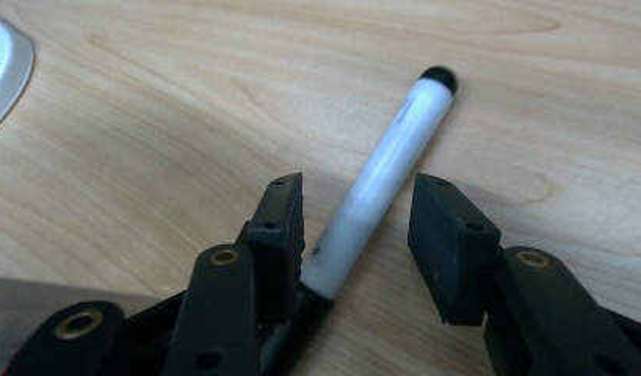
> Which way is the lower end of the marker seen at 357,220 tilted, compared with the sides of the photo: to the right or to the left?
left
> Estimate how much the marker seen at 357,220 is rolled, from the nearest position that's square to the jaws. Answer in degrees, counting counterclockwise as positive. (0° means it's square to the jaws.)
-34
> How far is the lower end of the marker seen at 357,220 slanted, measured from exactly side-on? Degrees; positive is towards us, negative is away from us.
8
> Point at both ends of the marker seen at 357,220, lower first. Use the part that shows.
265,375 and 446,69
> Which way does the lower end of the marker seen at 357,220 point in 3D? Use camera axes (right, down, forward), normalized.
x=-0.52, y=0.84, z=-0.13
